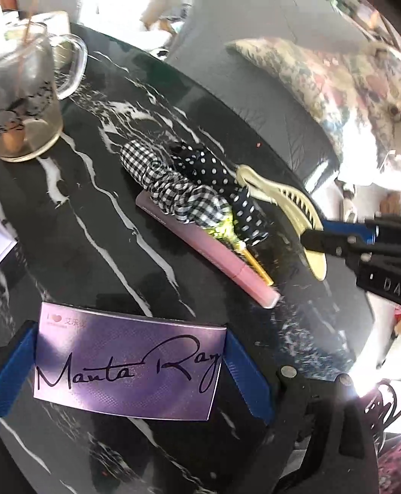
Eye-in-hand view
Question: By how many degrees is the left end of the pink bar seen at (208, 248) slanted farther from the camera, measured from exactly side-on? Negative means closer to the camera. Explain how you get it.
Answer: Ends: left (136, 198); right (276, 303)
Axis, right to left (right, down, forward): x=-0.81, y=-0.58, z=-0.07
Result: -7

